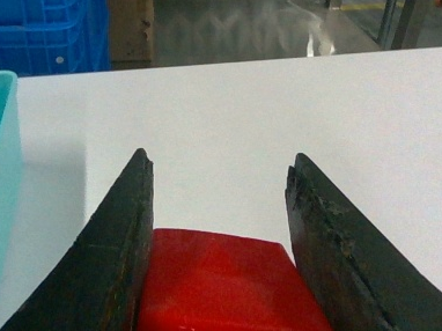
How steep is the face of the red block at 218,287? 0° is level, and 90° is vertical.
19 degrees
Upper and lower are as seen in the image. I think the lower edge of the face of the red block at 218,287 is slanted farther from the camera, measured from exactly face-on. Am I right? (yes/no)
No
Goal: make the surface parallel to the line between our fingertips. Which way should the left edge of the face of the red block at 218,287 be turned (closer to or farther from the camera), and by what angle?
0 degrees
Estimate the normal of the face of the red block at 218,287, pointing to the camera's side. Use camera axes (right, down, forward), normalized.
(0.05, -0.91, -0.42)
